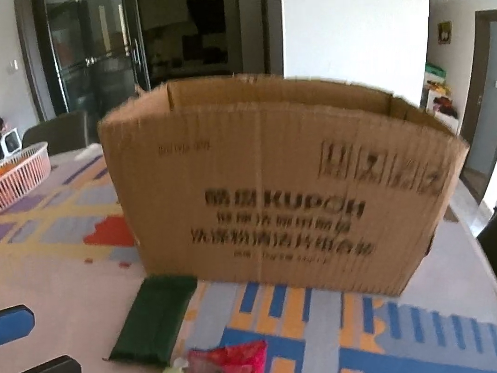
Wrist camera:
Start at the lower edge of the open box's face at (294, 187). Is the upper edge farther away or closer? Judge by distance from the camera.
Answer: Closer
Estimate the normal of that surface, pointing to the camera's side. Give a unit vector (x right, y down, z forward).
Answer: x=-0.12, y=0.50, z=-0.86
